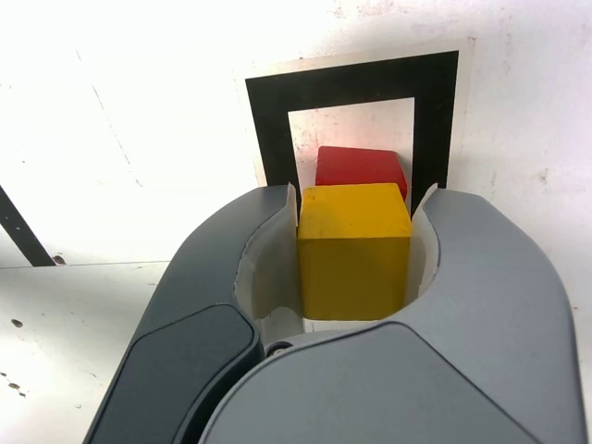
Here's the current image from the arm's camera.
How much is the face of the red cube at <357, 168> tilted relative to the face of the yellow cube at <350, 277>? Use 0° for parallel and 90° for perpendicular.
78°.

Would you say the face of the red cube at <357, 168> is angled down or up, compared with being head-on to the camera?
Up.

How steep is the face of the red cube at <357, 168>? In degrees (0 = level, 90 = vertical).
88°.

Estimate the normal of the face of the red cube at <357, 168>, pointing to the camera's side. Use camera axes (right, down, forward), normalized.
[0.00, -0.80, -0.60]

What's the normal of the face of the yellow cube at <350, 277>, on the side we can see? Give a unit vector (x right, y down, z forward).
[-0.13, 0.42, -0.90]

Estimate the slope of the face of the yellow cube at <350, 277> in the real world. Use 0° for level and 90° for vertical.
10°.

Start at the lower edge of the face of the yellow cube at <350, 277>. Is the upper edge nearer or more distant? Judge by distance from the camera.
Nearer.

